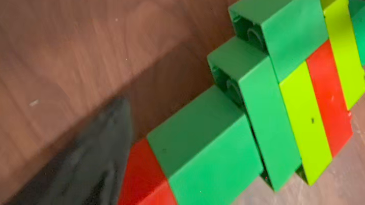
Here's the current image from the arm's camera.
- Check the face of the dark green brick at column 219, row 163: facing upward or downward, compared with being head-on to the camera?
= Downward
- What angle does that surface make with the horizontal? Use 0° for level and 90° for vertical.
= 20 deg
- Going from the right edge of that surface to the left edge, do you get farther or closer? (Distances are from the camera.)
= Closer
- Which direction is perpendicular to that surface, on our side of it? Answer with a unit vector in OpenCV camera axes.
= [0.39, 0.38, -0.84]
